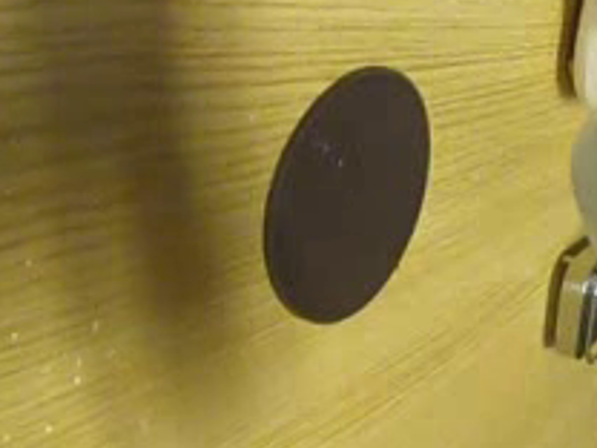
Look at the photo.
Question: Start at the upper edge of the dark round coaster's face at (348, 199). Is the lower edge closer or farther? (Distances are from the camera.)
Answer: Farther.

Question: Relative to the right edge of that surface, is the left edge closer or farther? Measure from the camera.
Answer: Closer.

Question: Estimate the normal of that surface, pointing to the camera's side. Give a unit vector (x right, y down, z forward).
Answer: (0.76, 0.26, -0.59)

